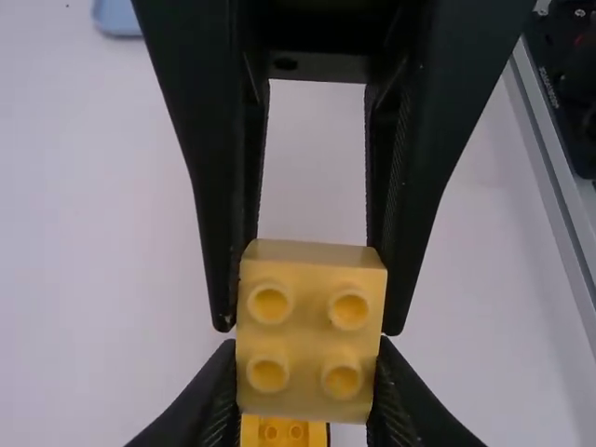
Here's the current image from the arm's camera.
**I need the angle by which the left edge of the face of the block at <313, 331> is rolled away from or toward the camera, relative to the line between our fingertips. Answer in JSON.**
{"direction": "away", "degrees": 3}

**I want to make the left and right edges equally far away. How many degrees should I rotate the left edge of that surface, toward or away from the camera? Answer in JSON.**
{"turn": "toward", "degrees": 3}

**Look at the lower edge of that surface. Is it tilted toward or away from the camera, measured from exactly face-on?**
Away

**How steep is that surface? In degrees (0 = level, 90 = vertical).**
35 degrees

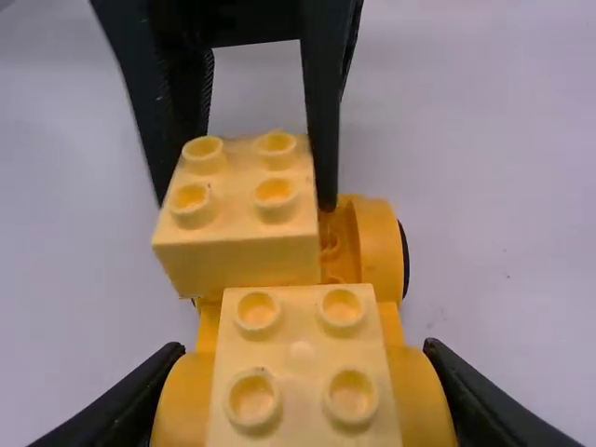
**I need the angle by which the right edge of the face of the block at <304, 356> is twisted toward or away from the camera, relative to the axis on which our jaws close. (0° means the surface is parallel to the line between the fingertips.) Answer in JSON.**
{"direction": "toward", "degrees": 1}

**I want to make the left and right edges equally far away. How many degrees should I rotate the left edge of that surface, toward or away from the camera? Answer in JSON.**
{"turn": "toward", "degrees": 1}

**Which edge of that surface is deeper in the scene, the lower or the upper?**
Upper

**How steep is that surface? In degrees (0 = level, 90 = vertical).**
1 degree

